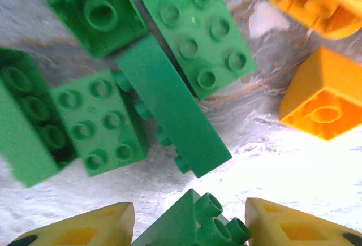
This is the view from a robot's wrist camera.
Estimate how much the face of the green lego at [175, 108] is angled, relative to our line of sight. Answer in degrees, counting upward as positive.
-8
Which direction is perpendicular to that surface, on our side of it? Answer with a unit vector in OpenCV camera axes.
(-0.01, 0.20, -0.98)
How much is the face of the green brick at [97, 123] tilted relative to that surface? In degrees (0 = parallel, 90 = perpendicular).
1 degree
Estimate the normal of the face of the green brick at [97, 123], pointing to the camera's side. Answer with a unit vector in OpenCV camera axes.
(-0.01, 0.18, -0.98)
